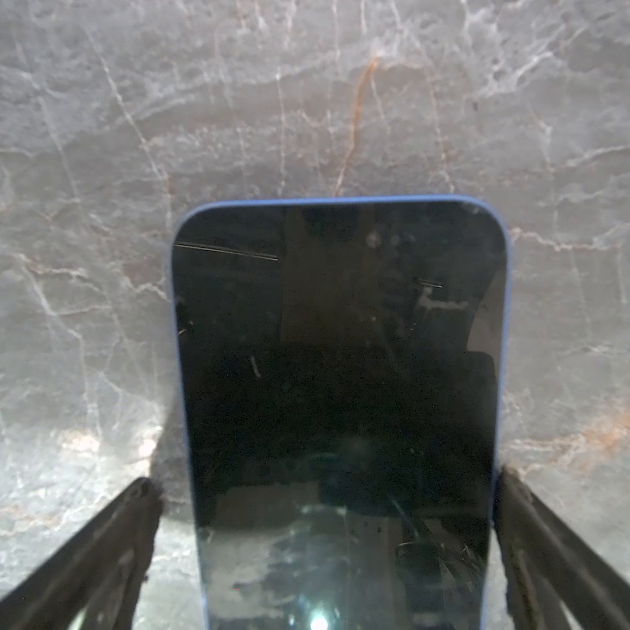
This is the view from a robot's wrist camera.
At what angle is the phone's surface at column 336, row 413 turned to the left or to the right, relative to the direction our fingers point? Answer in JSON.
{"direction": "left", "degrees": 2}

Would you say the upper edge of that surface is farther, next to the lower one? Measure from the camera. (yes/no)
no

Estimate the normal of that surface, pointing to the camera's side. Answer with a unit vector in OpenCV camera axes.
[-0.03, 0.27, -0.96]

